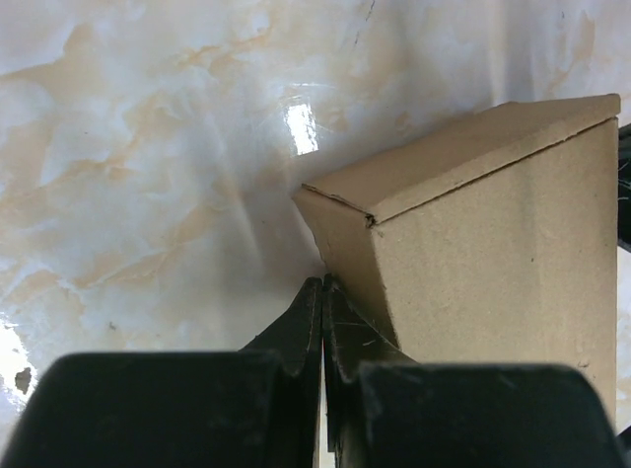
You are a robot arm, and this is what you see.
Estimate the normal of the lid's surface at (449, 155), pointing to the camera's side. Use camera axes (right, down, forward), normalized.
x=-0.31, y=-0.89, z=-0.33
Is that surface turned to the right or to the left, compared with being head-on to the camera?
left
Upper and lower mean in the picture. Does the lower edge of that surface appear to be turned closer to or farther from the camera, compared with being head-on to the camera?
closer
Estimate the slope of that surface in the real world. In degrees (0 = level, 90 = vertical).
89°
